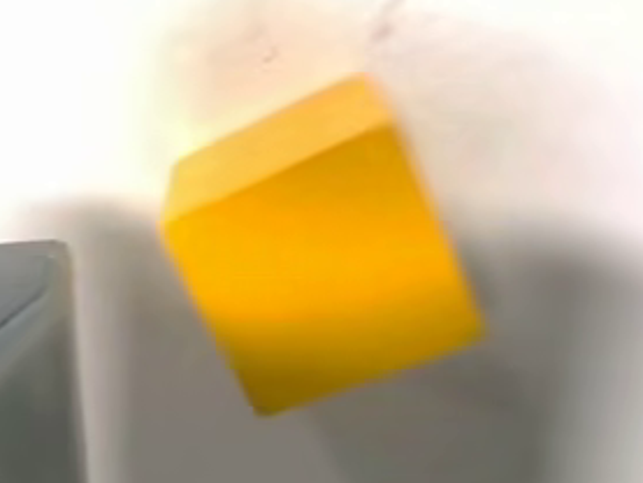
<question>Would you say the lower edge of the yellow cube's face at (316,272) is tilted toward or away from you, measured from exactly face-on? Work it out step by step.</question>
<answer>Normal (right, down, forward): (0.08, 0.33, -0.94)
Result: Away</answer>
